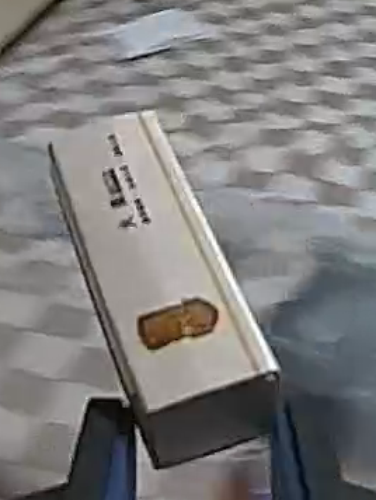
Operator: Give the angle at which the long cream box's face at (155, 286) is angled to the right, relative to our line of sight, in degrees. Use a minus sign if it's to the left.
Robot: -7
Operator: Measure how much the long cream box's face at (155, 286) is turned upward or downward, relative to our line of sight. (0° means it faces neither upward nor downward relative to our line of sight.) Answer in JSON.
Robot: {"direction": "up", "degrees": 35}
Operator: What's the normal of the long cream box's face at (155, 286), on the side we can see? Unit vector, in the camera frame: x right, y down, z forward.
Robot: x=-0.06, y=-0.60, z=-0.80
